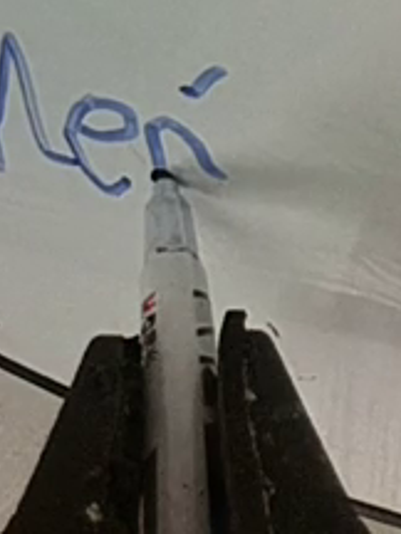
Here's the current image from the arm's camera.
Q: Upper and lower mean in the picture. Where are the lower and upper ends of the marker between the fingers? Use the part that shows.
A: (182, 533) and (170, 173)
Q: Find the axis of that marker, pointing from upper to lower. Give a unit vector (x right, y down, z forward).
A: (0.04, 0.50, -0.87)
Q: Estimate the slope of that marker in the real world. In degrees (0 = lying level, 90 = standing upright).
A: 41 degrees.
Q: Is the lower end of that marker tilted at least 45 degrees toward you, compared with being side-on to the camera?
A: Yes.
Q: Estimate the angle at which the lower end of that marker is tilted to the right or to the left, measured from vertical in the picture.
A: To the right by 2 degrees.
